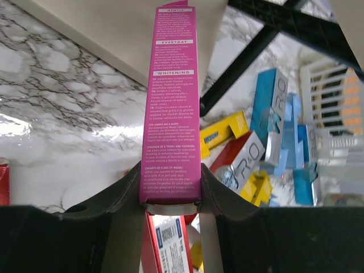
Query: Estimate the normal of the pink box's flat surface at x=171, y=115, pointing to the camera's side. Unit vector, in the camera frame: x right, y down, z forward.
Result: (-0.04, -0.46, -0.89)
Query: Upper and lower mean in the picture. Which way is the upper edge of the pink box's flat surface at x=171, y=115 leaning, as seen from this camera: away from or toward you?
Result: away
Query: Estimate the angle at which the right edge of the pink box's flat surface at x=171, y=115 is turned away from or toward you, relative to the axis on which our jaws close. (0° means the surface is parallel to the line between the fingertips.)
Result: 1 deg toward
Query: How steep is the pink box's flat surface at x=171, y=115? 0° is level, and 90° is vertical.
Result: 45 deg
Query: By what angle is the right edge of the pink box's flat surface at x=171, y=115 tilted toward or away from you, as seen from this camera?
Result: 5 deg toward
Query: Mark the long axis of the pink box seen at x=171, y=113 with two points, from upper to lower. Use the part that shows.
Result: x=177, y=0 and x=166, y=214
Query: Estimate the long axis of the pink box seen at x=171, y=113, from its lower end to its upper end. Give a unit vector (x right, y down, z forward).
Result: (0.02, -0.89, 0.46)
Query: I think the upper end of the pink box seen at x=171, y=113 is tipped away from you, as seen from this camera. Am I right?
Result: yes
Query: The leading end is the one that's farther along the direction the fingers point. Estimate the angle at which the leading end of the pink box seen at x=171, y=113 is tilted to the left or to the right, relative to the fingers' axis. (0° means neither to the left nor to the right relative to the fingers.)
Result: 1 deg right
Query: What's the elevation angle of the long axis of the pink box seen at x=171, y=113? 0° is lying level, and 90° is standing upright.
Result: 17 deg
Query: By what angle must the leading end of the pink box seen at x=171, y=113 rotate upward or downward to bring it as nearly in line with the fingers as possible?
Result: turn it 13 deg down
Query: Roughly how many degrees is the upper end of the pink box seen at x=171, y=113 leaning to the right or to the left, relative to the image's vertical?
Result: 3 deg right
